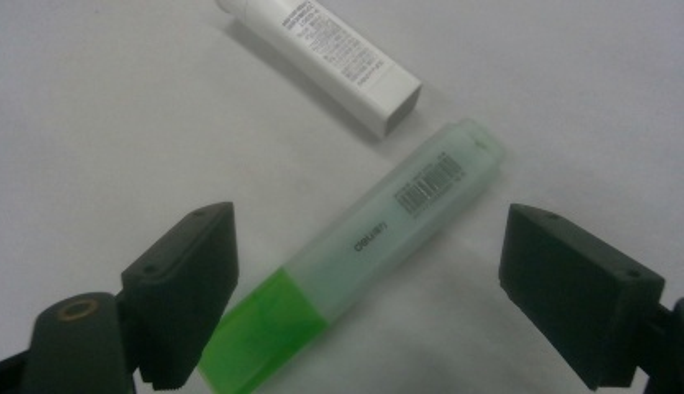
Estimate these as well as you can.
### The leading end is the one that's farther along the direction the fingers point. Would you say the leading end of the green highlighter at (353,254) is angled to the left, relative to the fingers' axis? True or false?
False

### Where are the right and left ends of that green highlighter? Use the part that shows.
(489,133) and (207,383)

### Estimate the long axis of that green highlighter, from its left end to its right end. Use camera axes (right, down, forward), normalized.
x=0.75, y=-0.65, z=0.11

